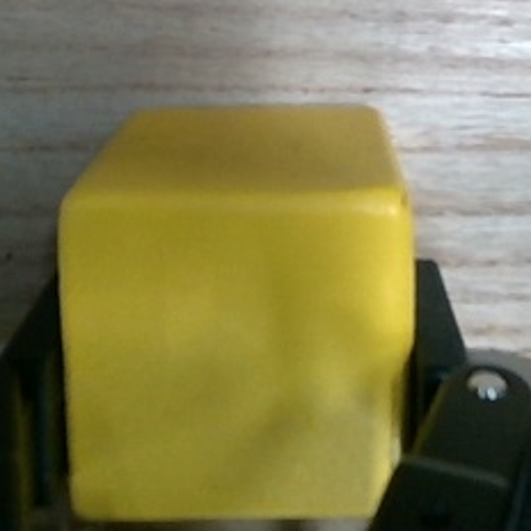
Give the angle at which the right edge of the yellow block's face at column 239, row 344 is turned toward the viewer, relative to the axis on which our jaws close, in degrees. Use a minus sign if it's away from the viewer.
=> 0
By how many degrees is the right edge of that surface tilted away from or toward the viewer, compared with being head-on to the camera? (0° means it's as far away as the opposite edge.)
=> toward by 5 degrees
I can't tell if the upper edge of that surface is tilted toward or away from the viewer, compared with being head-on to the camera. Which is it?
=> toward
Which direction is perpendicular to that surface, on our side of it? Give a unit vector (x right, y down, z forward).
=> [-0.05, 0.35, -0.94]
